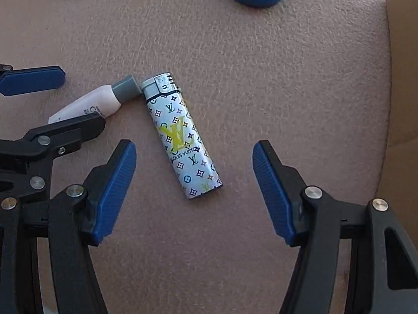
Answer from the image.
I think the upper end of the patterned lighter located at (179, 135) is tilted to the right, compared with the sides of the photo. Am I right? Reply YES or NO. NO
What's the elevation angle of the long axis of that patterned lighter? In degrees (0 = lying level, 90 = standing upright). 0°
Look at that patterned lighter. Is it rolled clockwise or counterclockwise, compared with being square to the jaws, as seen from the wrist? CCW
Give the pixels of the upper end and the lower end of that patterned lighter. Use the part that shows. (156, 75) and (203, 194)
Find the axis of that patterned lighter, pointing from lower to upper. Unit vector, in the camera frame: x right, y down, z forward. (-0.39, -0.92, 0.06)
